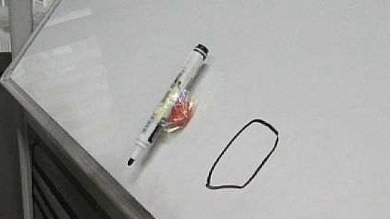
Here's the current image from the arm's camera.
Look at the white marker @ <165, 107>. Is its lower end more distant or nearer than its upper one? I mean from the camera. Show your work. Ends: lower <128, 165>; upper <204, 46>
Axis, upper to lower (right, down, forward): (-0.54, 0.82, -0.18)
Result: Nearer
